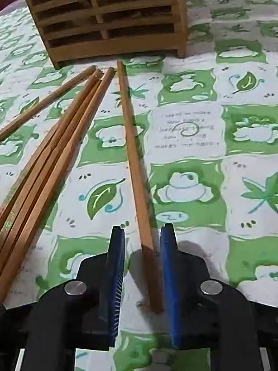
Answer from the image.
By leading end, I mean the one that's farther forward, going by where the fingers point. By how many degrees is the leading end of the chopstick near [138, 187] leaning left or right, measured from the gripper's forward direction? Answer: 9 degrees left.
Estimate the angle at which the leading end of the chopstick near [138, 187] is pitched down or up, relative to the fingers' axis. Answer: 34 degrees up.
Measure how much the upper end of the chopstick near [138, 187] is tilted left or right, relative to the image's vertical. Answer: 9 degrees left.
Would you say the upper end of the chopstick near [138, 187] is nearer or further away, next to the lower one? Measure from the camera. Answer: Further away.
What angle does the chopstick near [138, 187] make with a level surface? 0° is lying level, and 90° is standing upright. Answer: 0 degrees.
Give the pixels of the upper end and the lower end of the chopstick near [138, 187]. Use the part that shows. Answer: [120, 60] and [157, 313]
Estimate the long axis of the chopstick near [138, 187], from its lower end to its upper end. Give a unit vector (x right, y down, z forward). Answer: x=-0.12, y=-0.80, z=0.59
